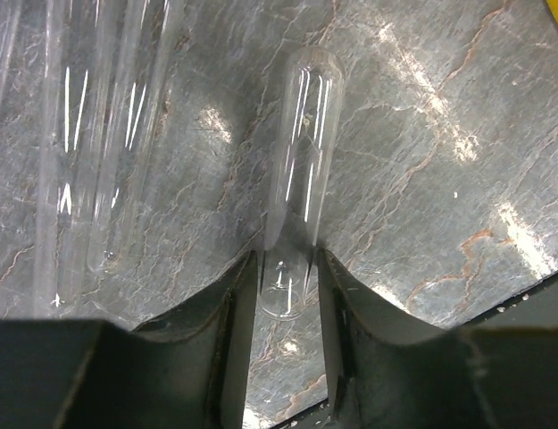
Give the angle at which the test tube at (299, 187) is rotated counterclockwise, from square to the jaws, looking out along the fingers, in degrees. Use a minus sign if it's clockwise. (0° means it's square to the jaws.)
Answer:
-9
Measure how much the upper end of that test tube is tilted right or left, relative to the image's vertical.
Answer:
9° right
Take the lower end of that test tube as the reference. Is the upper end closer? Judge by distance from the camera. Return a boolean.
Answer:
true
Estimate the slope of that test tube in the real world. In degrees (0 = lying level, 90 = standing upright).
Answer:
0°
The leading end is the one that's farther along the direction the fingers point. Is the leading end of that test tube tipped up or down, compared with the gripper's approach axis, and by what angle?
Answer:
65° up
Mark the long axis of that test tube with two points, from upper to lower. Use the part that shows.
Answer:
(321, 47) and (278, 319)
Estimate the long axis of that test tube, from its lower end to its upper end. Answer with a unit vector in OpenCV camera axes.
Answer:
x=0.12, y=-0.89, z=-0.43
